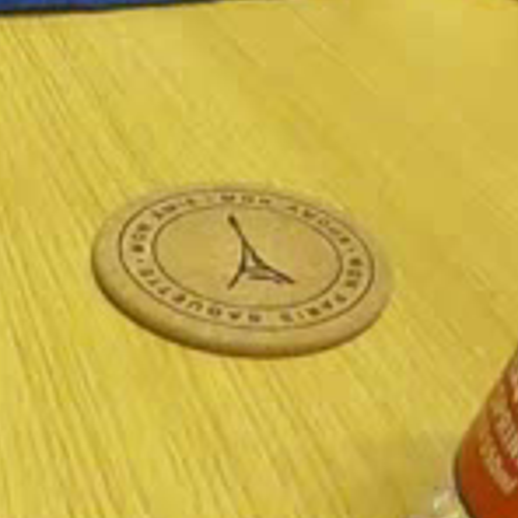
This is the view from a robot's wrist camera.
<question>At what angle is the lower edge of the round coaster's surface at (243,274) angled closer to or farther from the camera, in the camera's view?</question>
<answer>Closer by 53 degrees.</answer>
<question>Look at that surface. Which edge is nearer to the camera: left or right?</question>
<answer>Left.</answer>
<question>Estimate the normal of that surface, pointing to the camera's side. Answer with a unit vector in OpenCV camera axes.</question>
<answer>[0.22, -0.79, -0.57]</answer>
